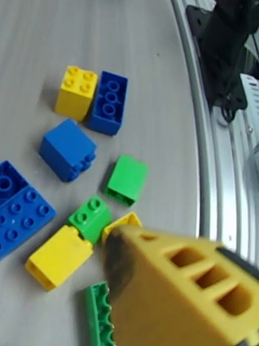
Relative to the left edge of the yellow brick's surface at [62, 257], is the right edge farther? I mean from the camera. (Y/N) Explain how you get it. Normal (right, down, forward): [0.35, -0.45, -0.82]
Result: Y
